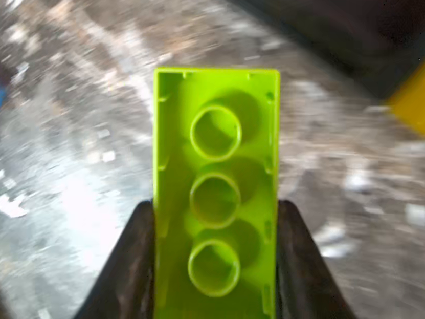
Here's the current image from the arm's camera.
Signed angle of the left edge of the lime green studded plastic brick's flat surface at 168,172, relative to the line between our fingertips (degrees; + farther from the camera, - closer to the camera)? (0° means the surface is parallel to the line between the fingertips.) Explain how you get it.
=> Normal (right, down, forward): x=-0.03, y=0.22, z=-0.98
Line between the fingertips: x=1.00, y=-0.01, z=0.01
Result: 3
